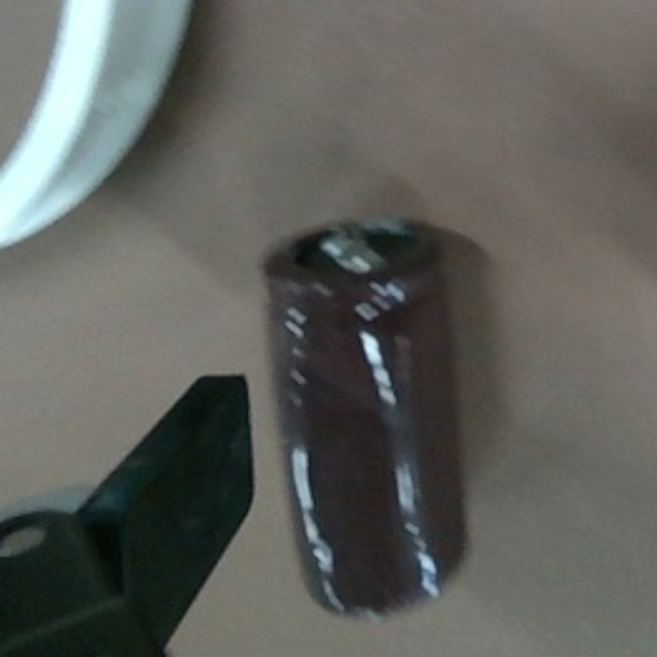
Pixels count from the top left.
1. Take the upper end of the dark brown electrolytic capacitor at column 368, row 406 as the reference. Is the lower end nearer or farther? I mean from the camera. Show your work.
Ends: lower column 390, row 612; upper column 349, row 221
Axis, upper to lower (right, down, forward): (0.13, 0.93, 0.35)
Result: Farther
